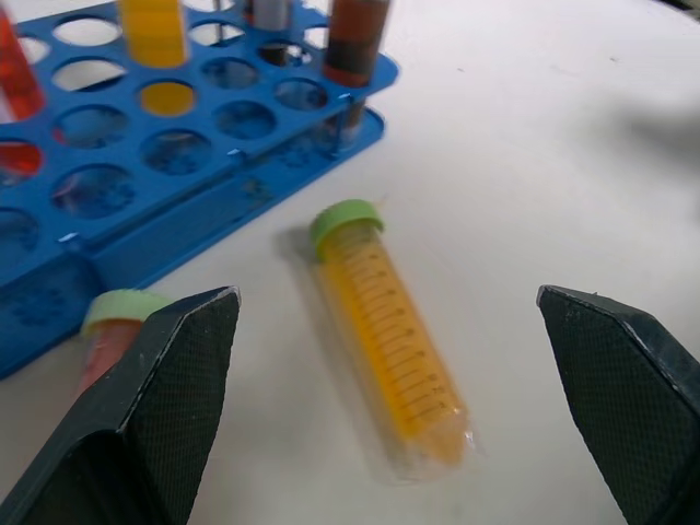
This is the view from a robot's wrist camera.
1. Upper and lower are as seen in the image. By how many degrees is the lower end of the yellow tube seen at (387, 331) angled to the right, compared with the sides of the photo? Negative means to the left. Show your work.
Ends: lower (445, 470); upper (334, 205)
Result: 23
